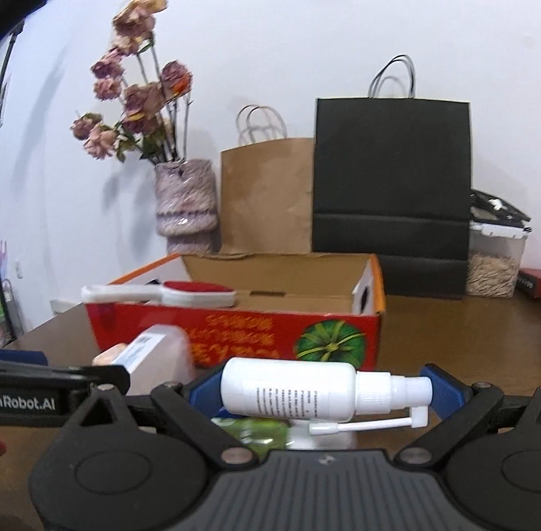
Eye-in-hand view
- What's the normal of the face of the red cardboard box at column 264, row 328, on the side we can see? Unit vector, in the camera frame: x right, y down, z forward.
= (-0.27, 0.30, -0.91)
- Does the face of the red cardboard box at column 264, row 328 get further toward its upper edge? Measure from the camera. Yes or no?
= No.
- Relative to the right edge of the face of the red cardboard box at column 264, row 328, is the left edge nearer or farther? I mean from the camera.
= Farther.
